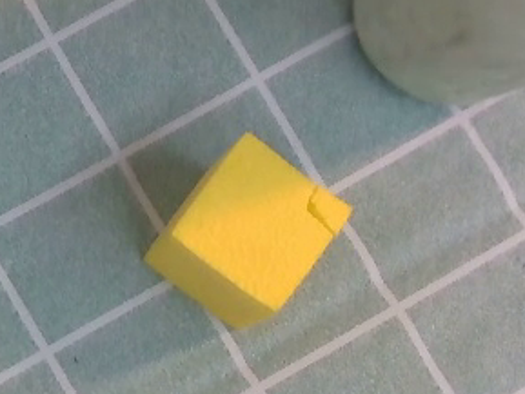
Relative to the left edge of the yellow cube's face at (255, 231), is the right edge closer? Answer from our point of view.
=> No.
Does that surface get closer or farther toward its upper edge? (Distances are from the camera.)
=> Farther.
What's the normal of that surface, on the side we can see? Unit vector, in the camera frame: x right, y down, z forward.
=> [0.31, -0.26, -0.92]
